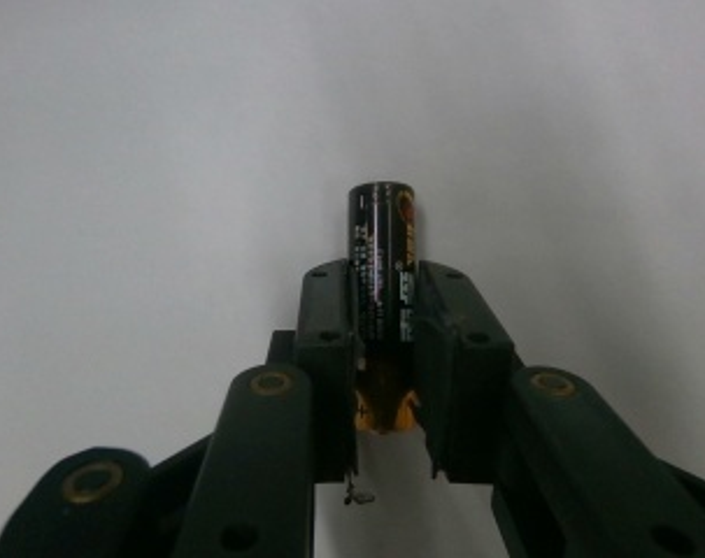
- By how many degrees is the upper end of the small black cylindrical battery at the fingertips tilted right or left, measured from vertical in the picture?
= left by 1°
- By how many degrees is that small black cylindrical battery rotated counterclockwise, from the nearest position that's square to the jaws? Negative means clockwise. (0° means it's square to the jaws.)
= 1
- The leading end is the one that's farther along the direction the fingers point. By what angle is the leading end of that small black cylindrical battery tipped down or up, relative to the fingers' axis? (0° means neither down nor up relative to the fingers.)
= up by 71°
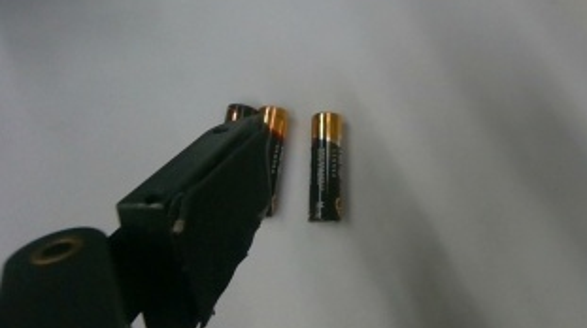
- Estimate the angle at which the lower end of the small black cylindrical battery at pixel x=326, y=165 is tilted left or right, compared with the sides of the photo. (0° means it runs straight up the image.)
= left by 2°
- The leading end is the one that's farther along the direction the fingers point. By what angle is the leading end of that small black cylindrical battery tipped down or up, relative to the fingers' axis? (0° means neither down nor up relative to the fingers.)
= up by 55°
